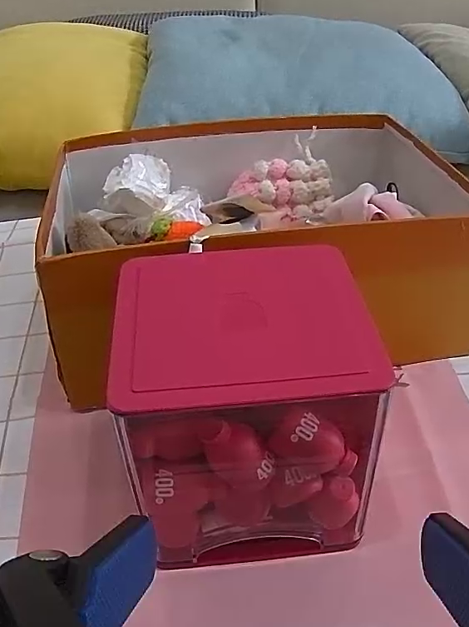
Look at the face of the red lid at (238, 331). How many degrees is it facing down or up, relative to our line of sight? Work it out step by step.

Normal (right, down, forward): (-0.02, -0.80, -0.59)
Result: Up by 52°.

